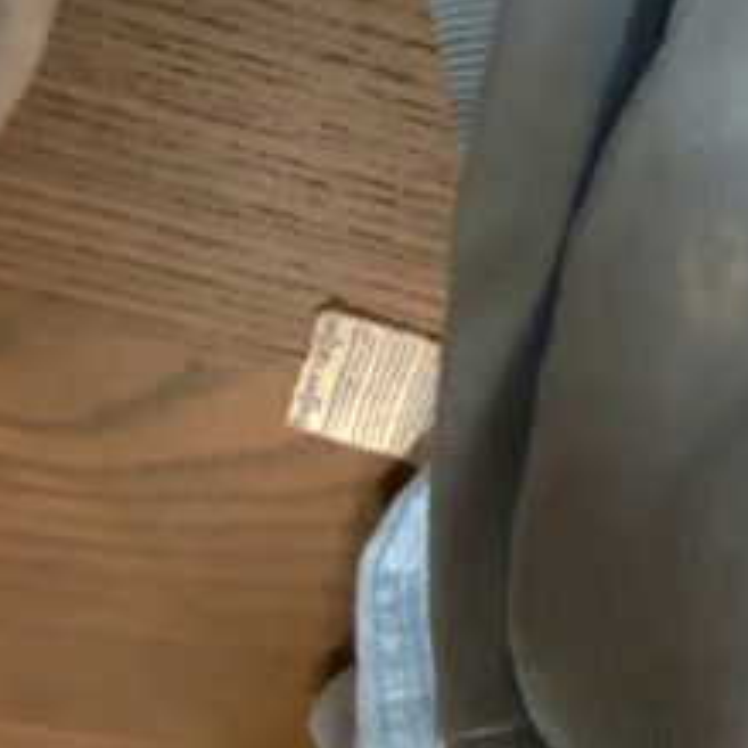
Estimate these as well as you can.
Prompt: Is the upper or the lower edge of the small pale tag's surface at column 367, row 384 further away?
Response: lower

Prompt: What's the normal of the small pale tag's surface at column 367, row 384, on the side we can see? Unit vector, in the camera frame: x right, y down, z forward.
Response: x=-0.12, y=0.66, z=-0.74

